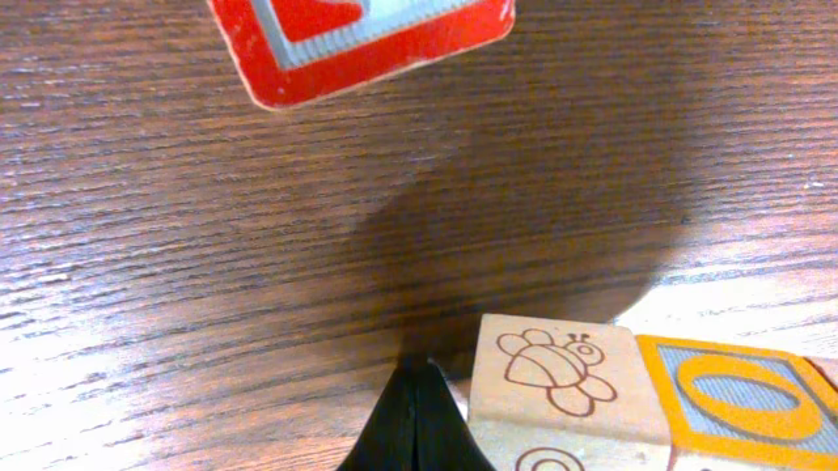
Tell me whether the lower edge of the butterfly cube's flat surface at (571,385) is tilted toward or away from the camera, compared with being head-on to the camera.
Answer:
Toward
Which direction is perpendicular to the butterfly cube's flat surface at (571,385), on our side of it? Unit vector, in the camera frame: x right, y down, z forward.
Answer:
(-0.01, -0.88, -0.47)
